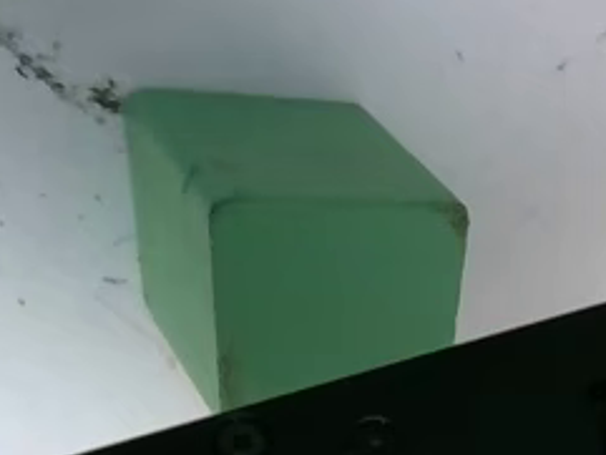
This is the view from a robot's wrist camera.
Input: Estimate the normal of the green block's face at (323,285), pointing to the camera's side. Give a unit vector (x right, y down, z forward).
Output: (0.33, 0.41, -0.85)
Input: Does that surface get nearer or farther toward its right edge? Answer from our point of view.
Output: Farther.
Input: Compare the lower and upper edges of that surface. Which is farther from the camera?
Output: Lower.
